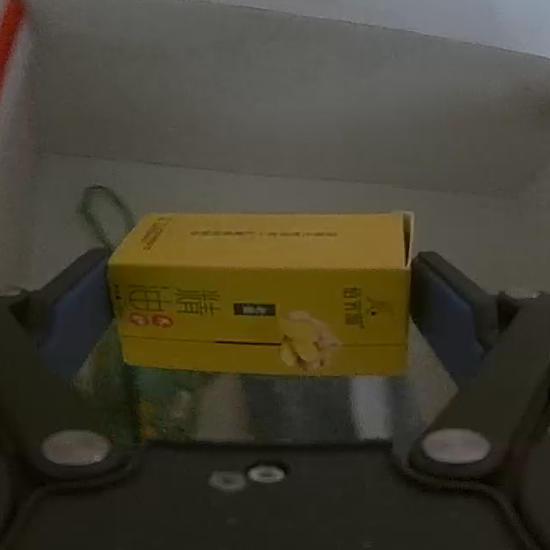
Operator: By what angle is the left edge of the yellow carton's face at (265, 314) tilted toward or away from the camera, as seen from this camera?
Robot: 7° away
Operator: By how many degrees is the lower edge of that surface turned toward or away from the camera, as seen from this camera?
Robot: 34° away
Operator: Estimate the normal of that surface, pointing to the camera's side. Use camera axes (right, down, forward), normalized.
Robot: x=-0.09, y=0.51, z=-0.86
